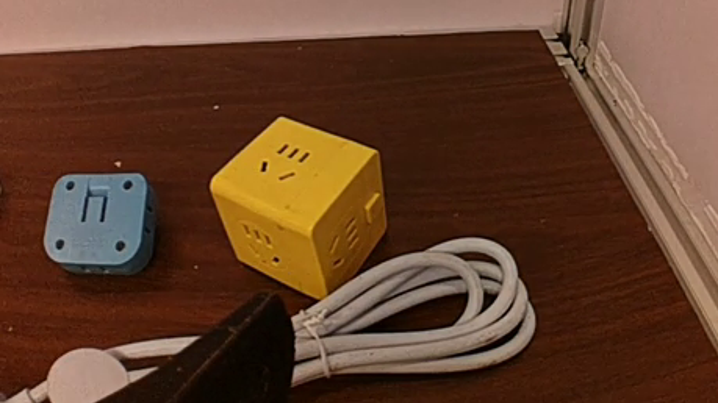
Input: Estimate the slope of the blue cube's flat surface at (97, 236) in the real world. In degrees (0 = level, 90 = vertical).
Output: 17°
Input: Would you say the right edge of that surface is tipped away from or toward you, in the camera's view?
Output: toward me
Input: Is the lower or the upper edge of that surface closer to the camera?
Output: the lower edge
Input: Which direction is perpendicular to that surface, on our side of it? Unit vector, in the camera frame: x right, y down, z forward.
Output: (-0.07, -0.45, -0.89)
